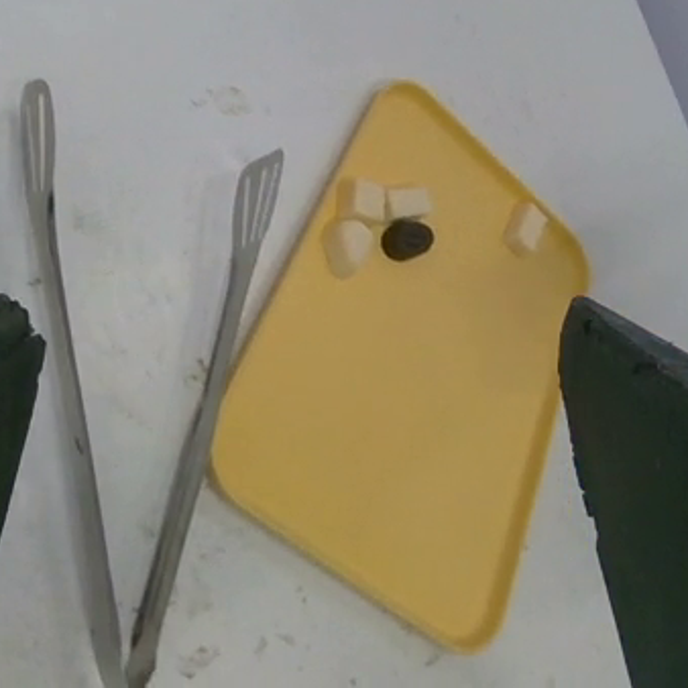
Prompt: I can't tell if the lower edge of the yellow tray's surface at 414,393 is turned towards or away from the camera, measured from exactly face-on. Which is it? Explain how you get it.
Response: Normal (right, down, forward): x=0.61, y=-0.17, z=-0.78
Result: Towards.

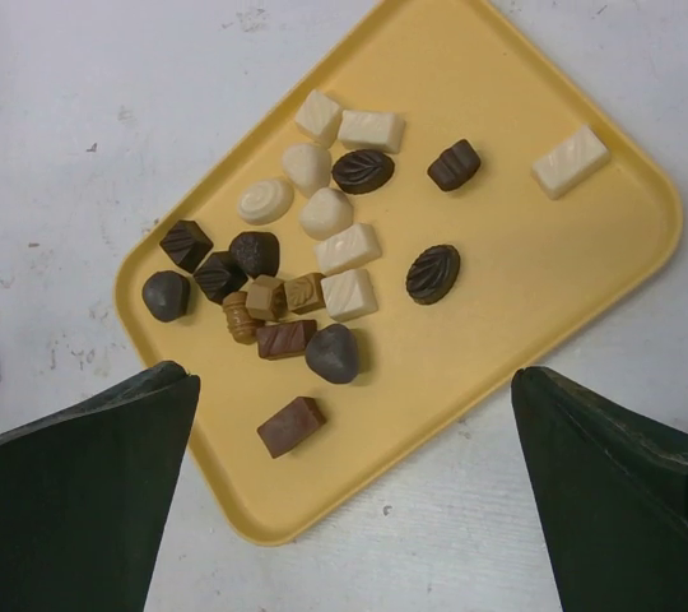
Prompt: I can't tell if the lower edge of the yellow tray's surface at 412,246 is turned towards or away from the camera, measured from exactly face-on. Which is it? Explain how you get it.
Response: Normal (right, down, forward): x=-0.41, y=-0.09, z=-0.91
Result: Towards.

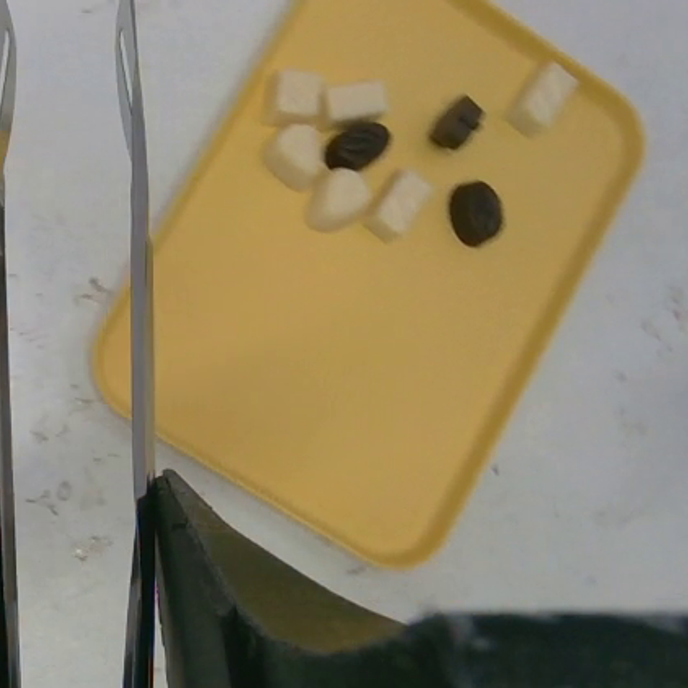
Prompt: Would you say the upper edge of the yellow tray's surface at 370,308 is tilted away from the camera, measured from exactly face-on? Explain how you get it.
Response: Normal (right, down, forward): x=0.45, y=-0.09, z=-0.89
Result: Yes.

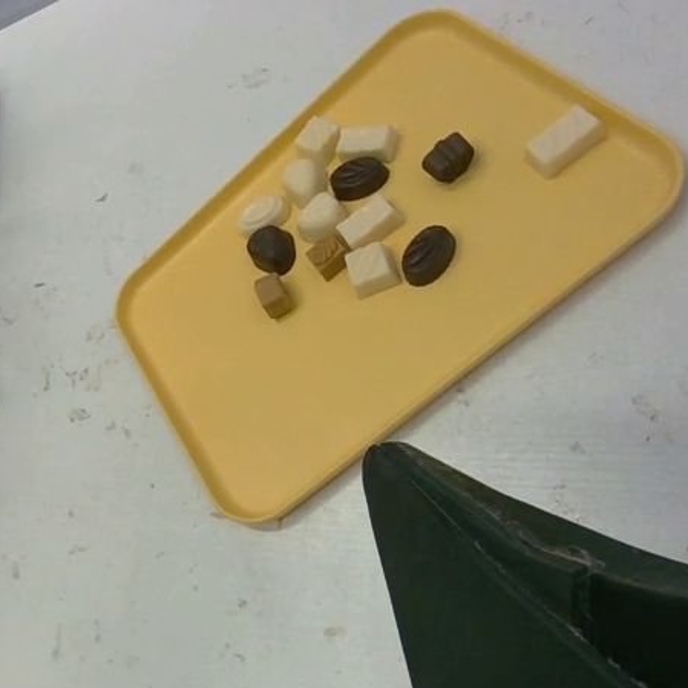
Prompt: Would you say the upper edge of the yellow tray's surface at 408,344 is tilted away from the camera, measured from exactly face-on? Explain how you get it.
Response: Normal (right, down, forward): x=-0.35, y=-0.34, z=-0.87
Result: Yes.

